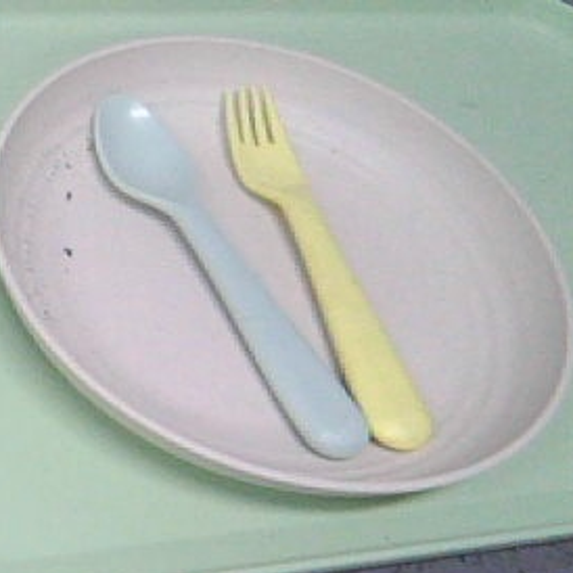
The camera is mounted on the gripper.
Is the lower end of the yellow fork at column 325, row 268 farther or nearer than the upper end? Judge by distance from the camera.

nearer

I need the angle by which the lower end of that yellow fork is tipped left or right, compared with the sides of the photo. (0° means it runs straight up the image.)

right by 26 deg

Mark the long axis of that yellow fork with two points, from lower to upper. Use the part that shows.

column 415, row 448 and column 237, row 89

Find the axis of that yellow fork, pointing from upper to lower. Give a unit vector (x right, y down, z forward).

(0.35, 0.75, -0.56)

